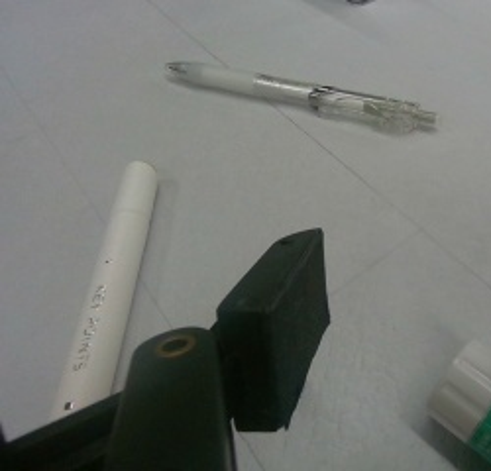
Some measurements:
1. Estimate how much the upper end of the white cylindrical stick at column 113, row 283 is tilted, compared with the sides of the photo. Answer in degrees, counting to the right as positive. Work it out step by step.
Ends: upper column 143, row 163; lower column 79, row 418
Result: 14
